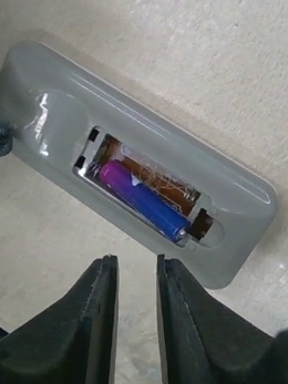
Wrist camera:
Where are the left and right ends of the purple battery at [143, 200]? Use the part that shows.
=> [102, 166] and [184, 234]
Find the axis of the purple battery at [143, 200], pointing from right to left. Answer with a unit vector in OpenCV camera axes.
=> (-0.72, -0.59, 0.37)
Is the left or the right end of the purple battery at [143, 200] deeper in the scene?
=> left
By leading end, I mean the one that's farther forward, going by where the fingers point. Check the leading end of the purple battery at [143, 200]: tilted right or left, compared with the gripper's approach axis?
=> left
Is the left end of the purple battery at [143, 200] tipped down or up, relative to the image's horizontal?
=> up
